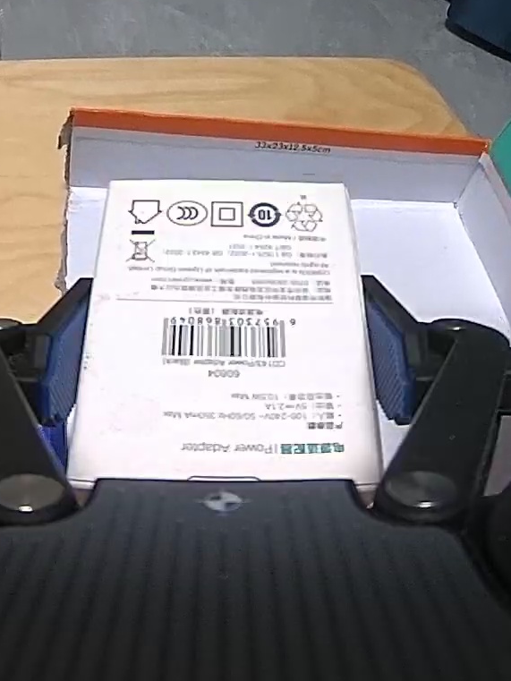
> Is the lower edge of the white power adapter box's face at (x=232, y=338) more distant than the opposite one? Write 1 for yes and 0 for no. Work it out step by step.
Normal (right, down, forward): (0.07, -0.53, -0.84)
Result: 0
